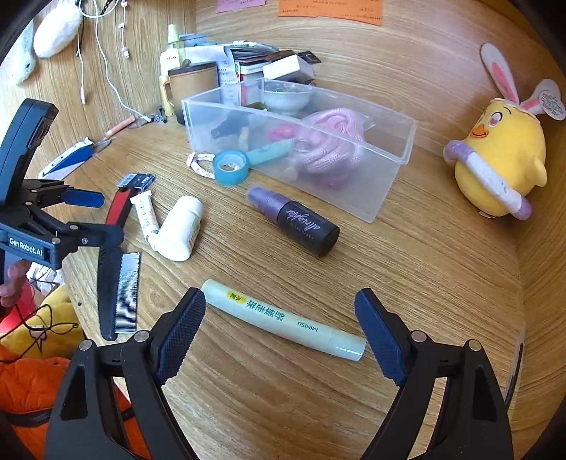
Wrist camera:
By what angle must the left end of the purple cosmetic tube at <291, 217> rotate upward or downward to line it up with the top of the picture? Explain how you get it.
Ends: left <248, 189>; right <333, 246>
Result: turn it downward by 34°
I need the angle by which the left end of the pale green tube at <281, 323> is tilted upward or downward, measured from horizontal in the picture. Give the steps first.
Ends: left <202, 285>; right <363, 352>
Result: upward by 22°
